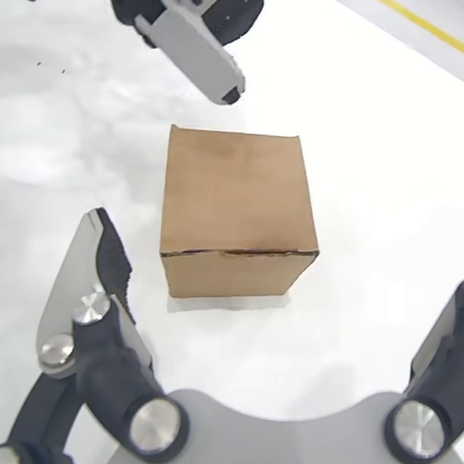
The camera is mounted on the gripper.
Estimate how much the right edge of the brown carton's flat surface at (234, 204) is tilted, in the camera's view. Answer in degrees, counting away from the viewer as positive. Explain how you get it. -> Normal (right, down, forward): (0.08, -0.40, -0.91)
Result: 6
